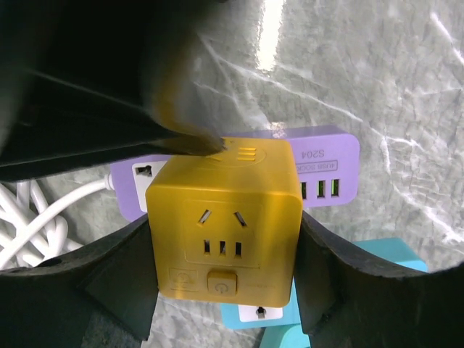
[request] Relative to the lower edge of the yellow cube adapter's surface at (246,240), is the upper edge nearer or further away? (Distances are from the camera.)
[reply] nearer
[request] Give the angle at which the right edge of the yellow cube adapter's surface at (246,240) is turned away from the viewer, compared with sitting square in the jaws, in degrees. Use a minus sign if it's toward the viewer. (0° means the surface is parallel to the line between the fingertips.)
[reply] -4
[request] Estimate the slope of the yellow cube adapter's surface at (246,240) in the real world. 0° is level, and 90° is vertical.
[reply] 8°
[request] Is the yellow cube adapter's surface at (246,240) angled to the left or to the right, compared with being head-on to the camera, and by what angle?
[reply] left by 4°
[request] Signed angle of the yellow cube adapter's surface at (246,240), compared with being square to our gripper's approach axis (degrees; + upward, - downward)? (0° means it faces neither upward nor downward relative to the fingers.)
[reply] 27
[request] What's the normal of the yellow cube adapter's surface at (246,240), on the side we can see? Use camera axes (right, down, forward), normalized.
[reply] x=-0.10, y=0.40, z=-0.91
